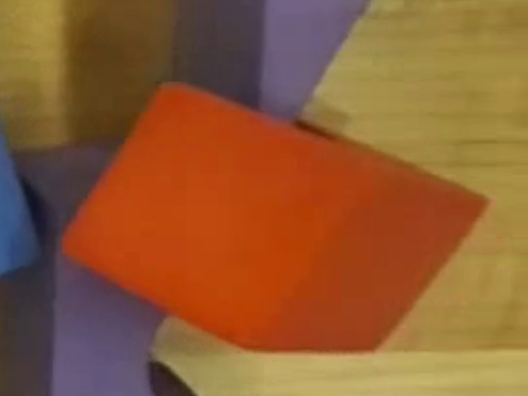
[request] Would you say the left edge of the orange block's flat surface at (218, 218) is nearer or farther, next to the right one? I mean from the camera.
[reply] farther
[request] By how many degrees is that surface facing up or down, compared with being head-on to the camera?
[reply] up by 3 degrees
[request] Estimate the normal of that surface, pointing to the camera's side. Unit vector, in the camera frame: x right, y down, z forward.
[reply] x=-0.33, y=-0.06, z=-0.94
